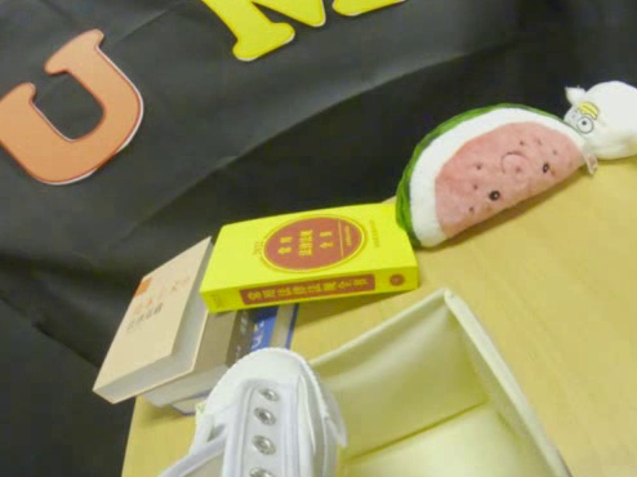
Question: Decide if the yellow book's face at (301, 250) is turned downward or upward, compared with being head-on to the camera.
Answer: Upward.

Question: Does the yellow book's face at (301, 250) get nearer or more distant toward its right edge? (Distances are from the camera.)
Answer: Nearer.

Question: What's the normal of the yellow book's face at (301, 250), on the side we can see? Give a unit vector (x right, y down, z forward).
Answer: [-0.15, -0.79, -0.59]

